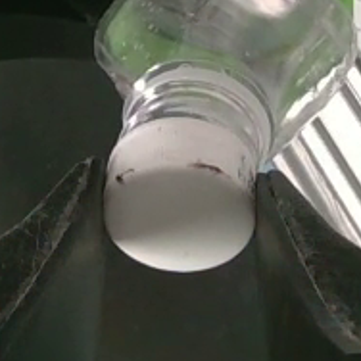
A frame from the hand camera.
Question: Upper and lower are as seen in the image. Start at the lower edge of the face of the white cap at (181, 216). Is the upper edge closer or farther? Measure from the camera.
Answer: Closer.

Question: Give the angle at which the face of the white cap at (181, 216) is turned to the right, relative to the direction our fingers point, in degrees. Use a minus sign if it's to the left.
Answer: -2

